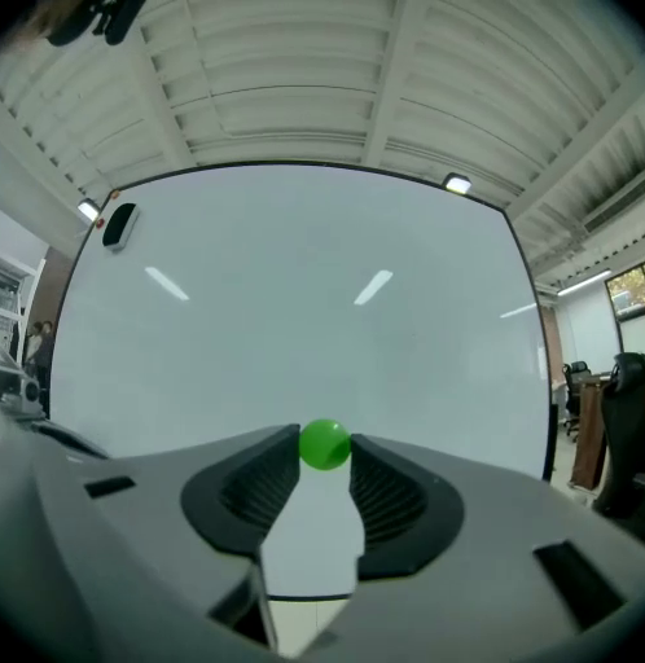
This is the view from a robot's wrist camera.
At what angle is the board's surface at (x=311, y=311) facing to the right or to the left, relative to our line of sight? 2° right
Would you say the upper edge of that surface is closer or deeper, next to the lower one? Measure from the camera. deeper
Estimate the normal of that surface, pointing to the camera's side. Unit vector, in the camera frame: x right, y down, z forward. x=0.08, y=-0.23, z=-0.97
